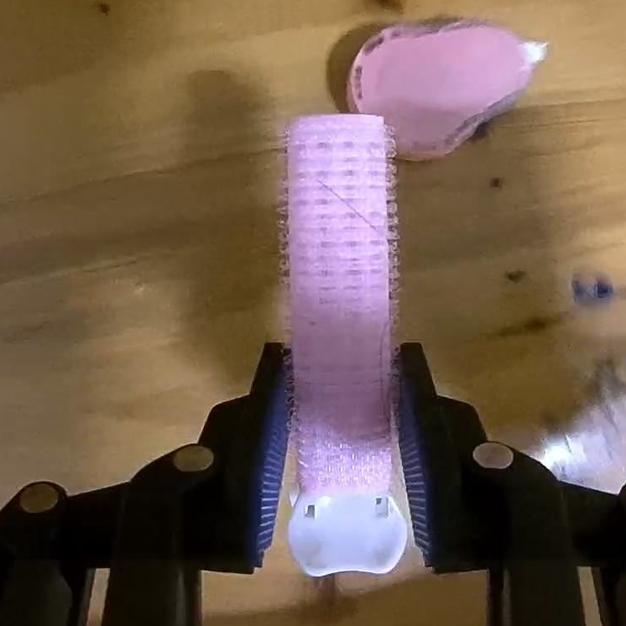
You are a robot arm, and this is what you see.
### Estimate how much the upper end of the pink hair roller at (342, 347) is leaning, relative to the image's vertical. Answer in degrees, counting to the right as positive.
-2

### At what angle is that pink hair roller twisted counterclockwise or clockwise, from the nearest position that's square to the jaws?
2° CCW

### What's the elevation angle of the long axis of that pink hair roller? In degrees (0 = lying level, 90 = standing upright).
0°

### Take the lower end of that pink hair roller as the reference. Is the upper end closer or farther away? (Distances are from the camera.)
closer

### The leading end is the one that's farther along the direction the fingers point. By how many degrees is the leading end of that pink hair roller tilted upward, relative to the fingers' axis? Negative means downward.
71

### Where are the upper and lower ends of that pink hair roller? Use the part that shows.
(335, 114) and (350, 578)

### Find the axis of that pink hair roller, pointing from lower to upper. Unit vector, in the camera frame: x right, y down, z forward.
[-0.03, -0.99, -0.10]

